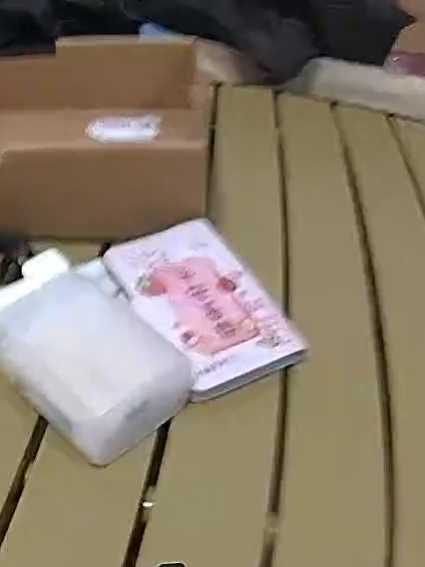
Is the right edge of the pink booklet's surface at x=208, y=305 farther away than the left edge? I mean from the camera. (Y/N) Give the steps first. Normal (right, down, forward): x=0.16, y=-0.68, z=-0.71
Result: Y
